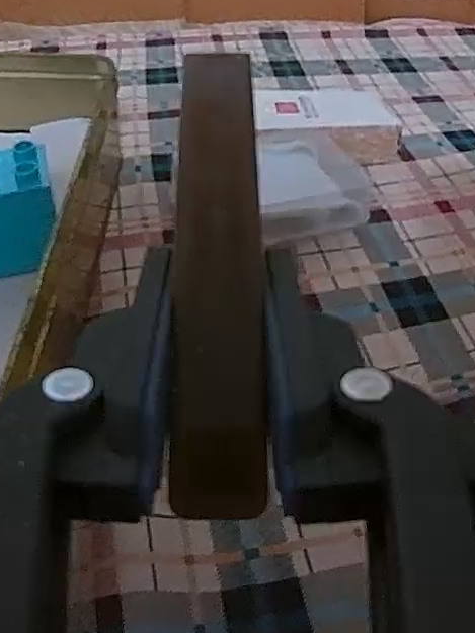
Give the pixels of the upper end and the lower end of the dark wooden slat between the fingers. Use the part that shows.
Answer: (216, 53) and (219, 518)
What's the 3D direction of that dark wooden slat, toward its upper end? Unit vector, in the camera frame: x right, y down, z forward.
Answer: [-0.02, -0.91, 0.40]
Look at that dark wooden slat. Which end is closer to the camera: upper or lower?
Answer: the lower end
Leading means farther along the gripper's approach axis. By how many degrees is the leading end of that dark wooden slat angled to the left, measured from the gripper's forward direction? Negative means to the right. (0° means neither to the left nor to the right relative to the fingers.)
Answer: 0
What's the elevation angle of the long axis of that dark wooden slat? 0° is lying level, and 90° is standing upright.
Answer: 18°
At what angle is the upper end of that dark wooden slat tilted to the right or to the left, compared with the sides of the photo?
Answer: 0°
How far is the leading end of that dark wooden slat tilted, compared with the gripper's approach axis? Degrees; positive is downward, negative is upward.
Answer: -32
